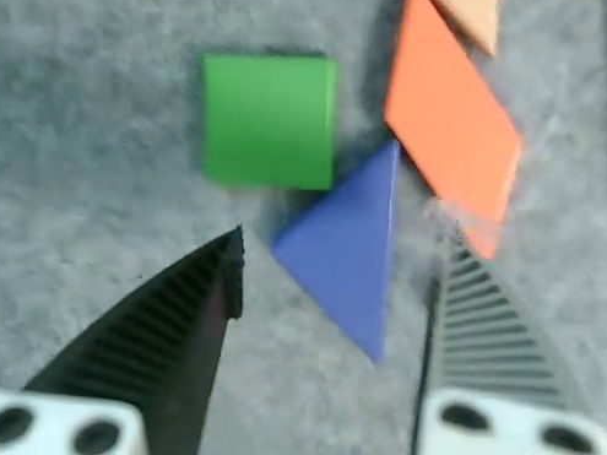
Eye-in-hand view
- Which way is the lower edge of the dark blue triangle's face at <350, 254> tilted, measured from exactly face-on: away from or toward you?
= Away
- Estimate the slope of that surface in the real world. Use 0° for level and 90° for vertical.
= 1 degree
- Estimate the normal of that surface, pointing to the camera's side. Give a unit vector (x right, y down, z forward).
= x=-0.09, y=0.33, z=-0.94
